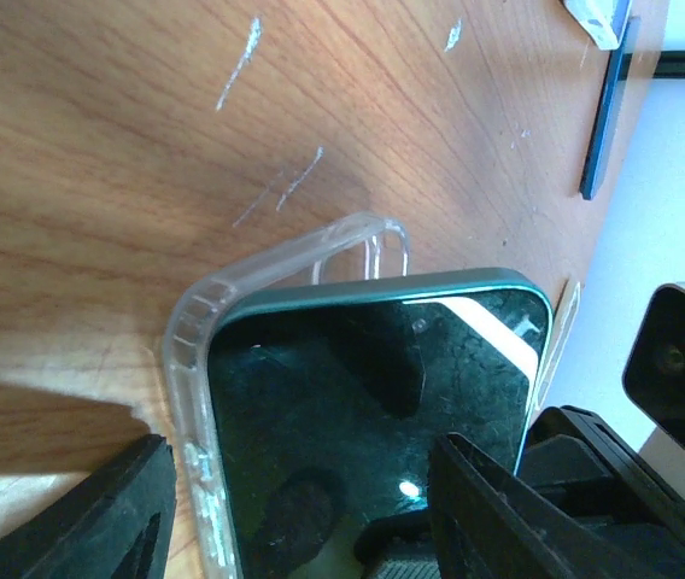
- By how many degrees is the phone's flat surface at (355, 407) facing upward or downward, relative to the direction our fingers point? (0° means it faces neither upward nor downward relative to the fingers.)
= 1° down.
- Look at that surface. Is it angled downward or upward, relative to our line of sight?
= Down.
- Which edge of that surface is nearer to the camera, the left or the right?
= Left.
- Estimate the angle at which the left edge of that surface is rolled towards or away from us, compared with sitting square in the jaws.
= 14° towards.
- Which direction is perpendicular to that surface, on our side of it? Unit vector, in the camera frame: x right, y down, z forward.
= (0.32, 0.41, -0.85)
